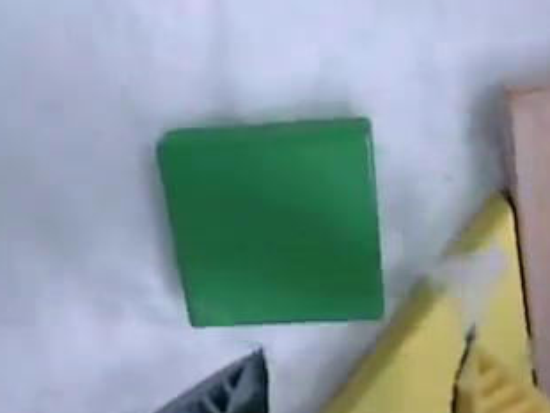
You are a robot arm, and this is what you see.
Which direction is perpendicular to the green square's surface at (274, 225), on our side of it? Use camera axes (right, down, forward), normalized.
x=-0.08, y=0.39, z=-0.92
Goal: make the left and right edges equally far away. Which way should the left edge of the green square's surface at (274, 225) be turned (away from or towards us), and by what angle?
turn it 5 degrees towards us
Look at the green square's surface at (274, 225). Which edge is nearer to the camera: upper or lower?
the upper edge
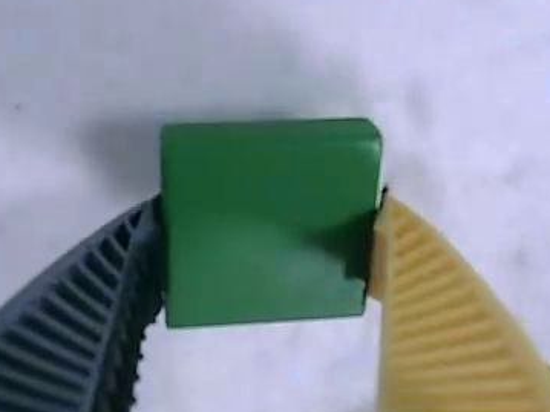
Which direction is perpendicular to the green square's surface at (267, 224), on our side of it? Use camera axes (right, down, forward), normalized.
x=0.14, y=0.48, z=-0.87
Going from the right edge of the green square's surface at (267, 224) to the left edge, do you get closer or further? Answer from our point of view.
closer
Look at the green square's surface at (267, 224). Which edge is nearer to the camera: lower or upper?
the upper edge
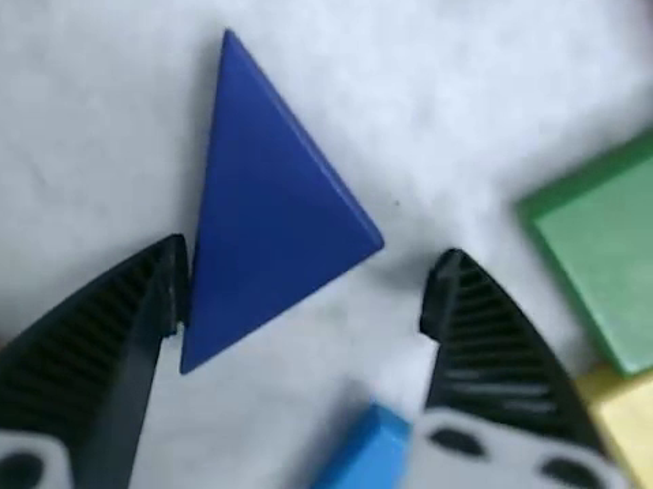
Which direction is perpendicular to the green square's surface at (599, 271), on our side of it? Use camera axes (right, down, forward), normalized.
x=0.09, y=0.32, z=-0.94
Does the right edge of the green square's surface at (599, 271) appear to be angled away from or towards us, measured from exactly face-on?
away from us
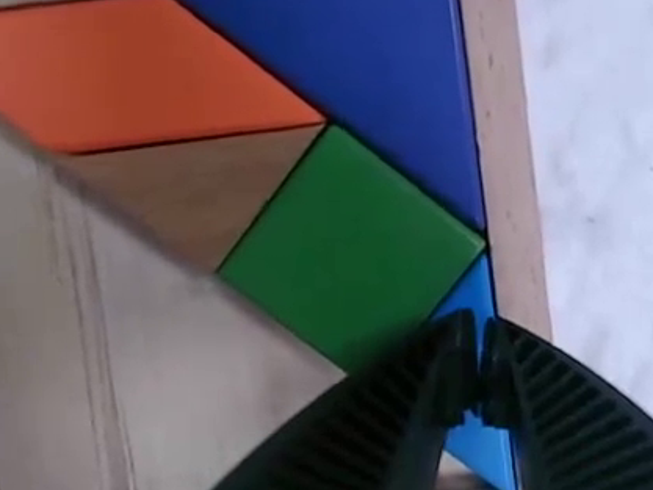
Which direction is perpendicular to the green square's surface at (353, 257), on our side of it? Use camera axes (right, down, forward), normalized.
x=-0.19, y=0.15, z=-0.97
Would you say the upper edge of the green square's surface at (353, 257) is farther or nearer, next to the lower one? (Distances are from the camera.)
nearer
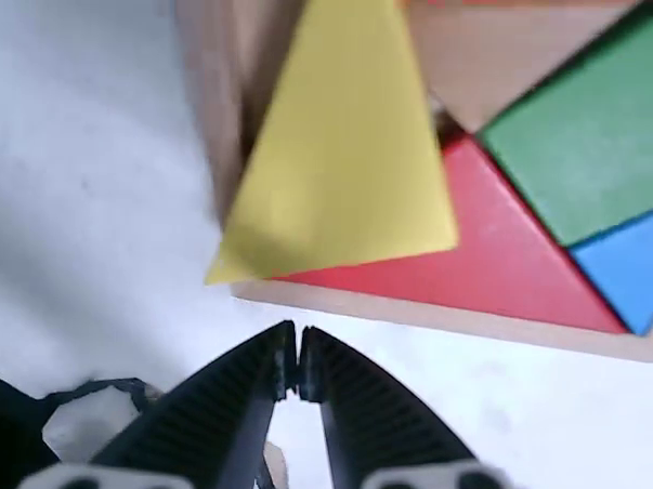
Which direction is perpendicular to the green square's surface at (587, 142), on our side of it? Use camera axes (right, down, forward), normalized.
x=-0.24, y=0.61, z=-0.76
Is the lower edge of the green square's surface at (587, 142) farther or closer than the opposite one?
farther
